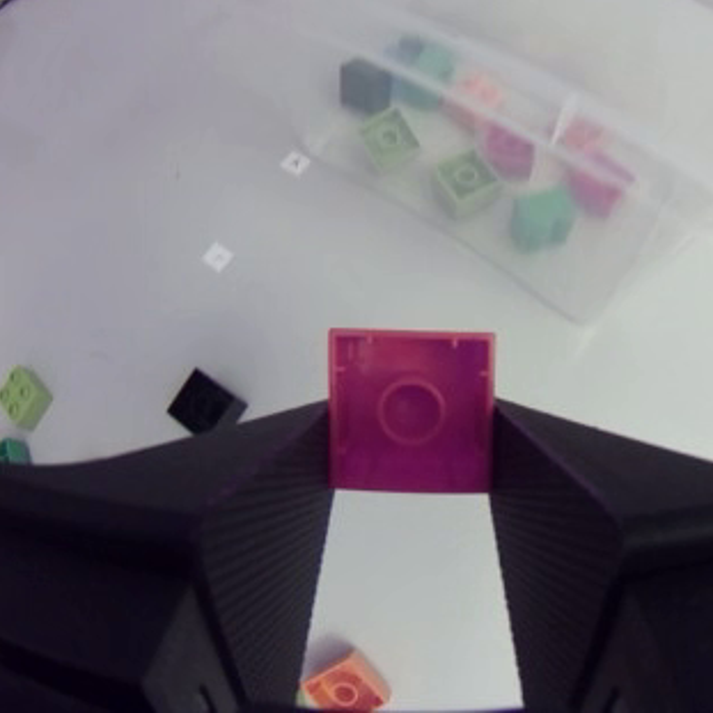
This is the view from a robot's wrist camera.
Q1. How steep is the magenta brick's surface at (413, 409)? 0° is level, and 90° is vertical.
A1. 19 deg

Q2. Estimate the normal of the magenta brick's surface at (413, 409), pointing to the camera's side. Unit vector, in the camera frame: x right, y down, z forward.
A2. (-0.13, 0.04, -0.99)

